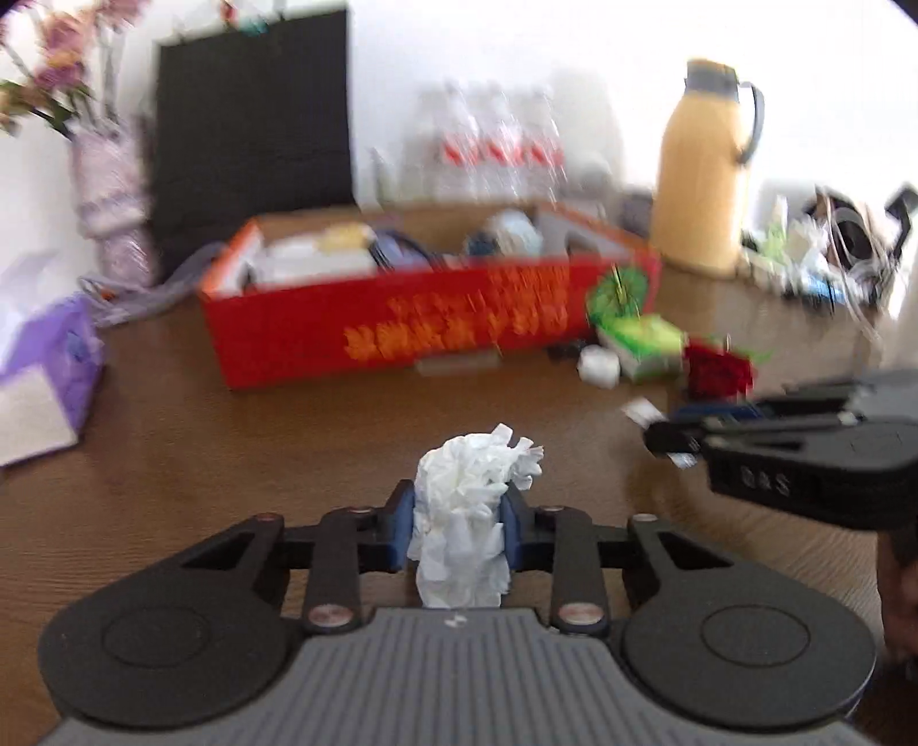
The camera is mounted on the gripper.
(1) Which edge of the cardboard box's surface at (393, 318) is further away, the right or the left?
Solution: the right edge
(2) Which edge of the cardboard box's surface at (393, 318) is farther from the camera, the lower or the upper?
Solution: the lower edge
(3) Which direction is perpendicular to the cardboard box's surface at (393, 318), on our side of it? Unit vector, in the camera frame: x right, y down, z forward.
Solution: x=0.29, y=0.56, z=-0.77
